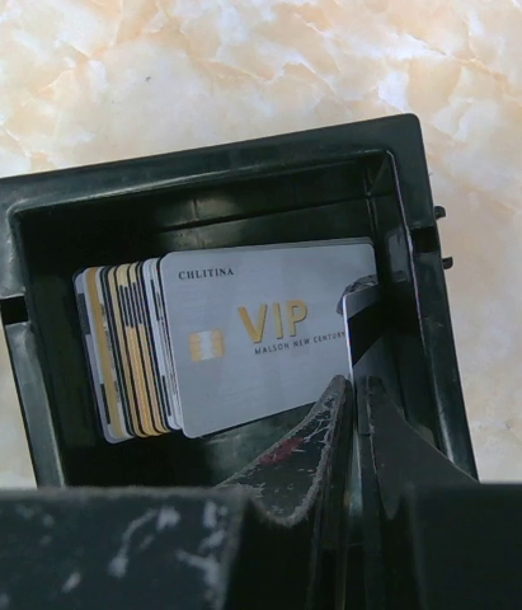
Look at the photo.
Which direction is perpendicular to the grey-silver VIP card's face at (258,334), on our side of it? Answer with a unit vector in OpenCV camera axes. x=0.27, y=0.02, z=-0.96
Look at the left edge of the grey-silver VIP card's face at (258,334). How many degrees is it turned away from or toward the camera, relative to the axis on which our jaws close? 26 degrees toward the camera
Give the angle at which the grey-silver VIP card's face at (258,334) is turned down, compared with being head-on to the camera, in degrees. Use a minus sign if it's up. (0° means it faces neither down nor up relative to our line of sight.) 4
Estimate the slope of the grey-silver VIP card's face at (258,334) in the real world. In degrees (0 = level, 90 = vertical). 23 degrees
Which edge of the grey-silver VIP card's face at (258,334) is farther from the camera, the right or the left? The right edge
